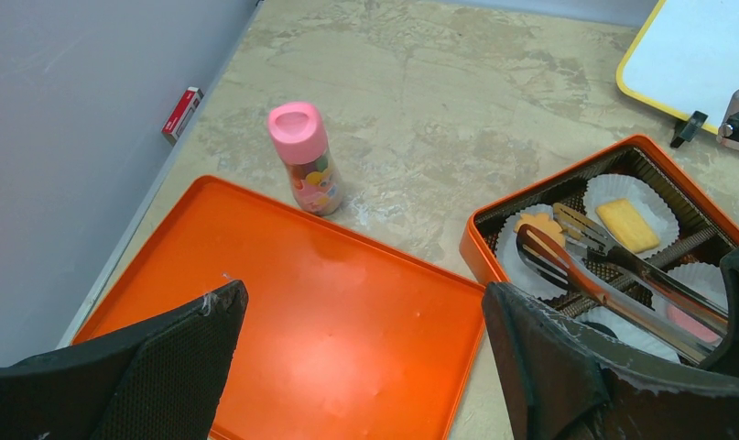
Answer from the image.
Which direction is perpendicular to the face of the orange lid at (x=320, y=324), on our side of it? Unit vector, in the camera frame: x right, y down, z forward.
x=-0.08, y=-0.44, z=-0.89
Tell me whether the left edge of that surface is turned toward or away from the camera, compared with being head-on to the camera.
away from the camera
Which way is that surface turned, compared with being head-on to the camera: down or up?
up
